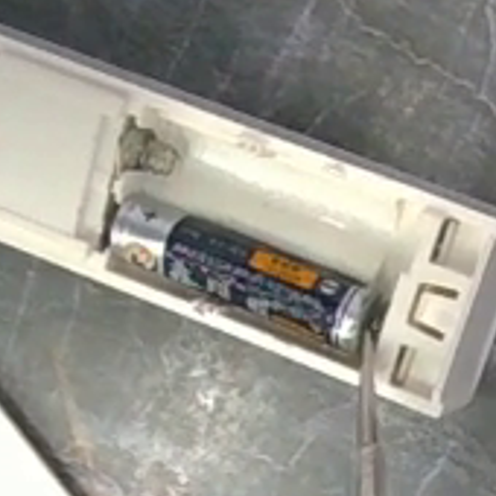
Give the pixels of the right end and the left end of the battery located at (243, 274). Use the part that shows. (370, 326) and (112, 220)
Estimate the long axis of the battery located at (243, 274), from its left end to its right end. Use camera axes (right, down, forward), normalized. [0.87, 0.33, -0.36]
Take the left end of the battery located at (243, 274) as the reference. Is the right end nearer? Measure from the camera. Yes
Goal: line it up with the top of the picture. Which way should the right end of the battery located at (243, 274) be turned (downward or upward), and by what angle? Turn it up by 22°
